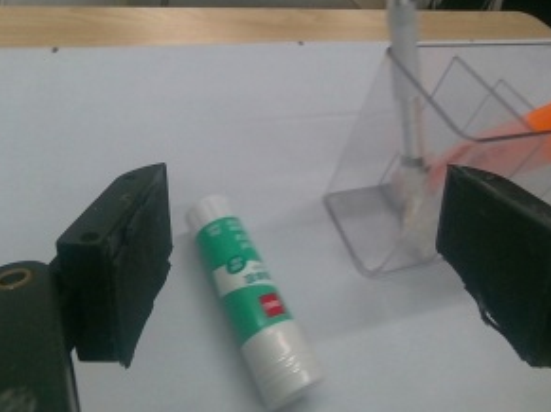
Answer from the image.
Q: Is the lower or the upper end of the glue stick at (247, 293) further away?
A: the upper end
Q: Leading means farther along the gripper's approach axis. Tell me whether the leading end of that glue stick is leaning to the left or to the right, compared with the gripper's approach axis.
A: to the left
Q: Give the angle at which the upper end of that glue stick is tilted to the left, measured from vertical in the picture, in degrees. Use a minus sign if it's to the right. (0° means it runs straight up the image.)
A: 27
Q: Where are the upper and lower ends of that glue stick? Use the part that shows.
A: (201, 200) and (299, 396)
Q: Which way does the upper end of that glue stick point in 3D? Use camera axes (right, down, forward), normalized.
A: [-0.47, -0.76, 0.46]
